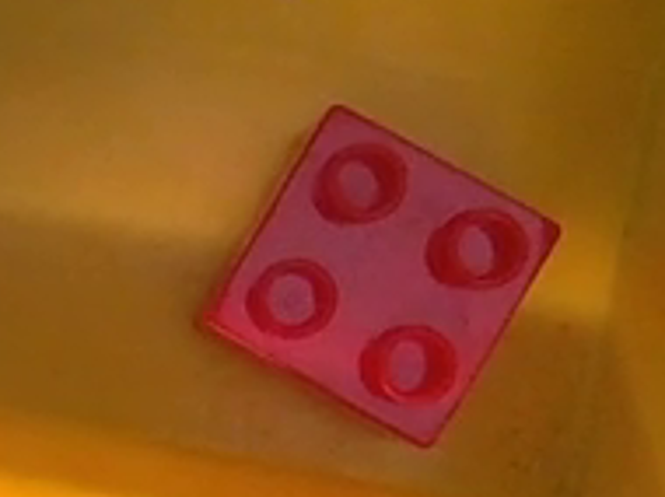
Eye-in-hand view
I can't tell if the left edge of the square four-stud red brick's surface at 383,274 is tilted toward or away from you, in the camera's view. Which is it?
Toward
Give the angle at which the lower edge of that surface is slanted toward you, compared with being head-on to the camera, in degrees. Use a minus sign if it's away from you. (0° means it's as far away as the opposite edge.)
7
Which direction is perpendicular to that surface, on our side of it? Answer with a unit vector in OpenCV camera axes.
(0.13, -0.15, -0.98)
